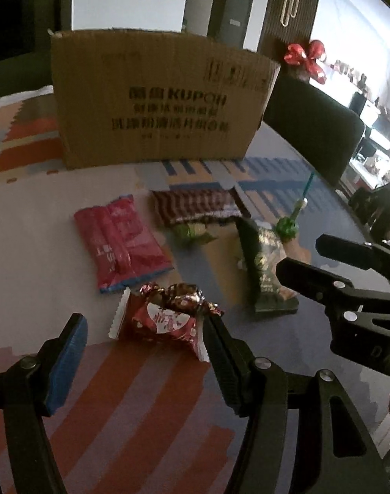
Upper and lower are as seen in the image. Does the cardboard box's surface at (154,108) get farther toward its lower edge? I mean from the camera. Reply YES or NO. YES
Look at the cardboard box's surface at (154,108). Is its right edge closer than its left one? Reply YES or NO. NO
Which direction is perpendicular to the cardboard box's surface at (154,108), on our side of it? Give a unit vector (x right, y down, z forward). x=0.32, y=0.83, z=-0.45
